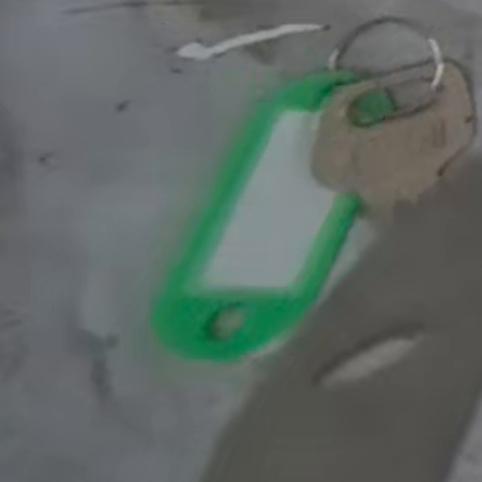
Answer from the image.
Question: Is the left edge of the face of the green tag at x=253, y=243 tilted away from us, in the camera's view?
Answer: no

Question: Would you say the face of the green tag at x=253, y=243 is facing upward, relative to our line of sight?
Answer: no

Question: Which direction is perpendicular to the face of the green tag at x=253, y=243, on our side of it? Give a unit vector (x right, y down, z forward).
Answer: (0.25, 0.25, -0.93)

